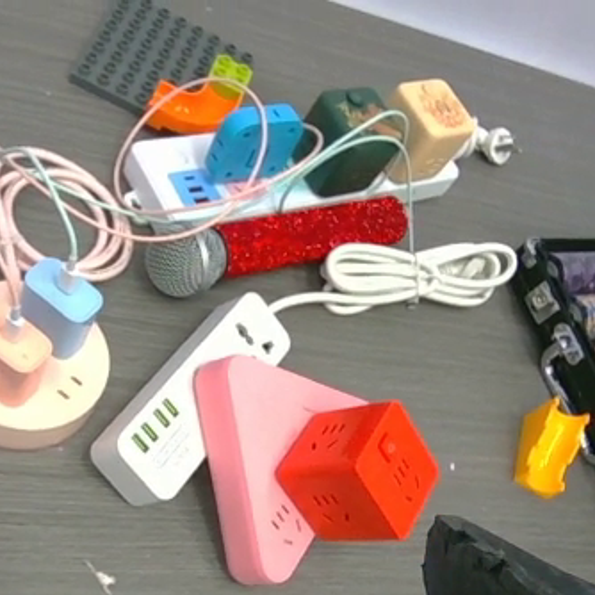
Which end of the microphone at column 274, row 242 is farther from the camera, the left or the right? Right.
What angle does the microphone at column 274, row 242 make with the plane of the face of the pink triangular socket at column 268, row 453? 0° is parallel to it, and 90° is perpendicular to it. 5°.
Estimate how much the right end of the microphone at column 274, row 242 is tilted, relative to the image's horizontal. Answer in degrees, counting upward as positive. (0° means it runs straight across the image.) 14
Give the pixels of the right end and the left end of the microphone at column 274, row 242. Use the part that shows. column 406, row 210 and column 147, row 273
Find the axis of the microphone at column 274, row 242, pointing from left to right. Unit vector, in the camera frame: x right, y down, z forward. (0.70, -0.21, 0.68)
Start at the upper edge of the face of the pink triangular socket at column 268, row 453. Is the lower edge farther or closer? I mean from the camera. Closer.
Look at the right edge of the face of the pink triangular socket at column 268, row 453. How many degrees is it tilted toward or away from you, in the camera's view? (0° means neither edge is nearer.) Away by 42°.
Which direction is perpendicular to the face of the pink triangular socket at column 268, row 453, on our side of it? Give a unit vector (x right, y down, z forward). (0.69, -0.27, -0.67)
